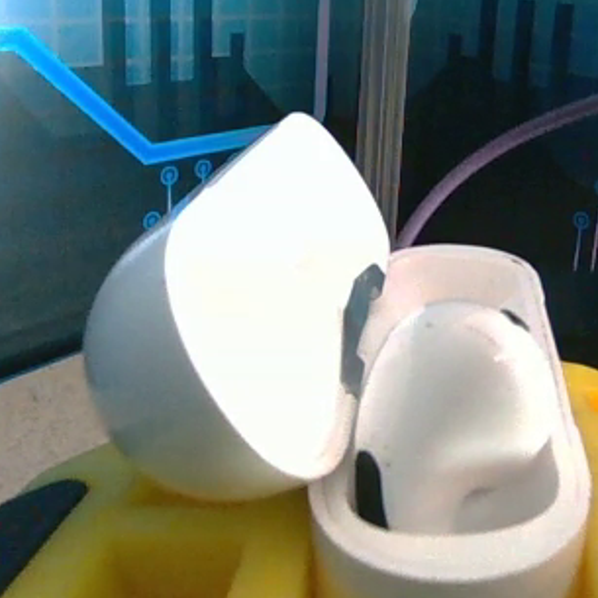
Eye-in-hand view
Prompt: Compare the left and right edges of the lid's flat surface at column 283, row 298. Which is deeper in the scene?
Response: Right.

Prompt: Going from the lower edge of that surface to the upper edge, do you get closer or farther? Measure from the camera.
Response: Farther.

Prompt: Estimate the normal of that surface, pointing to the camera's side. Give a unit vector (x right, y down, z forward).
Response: (0.74, -0.38, -0.55)

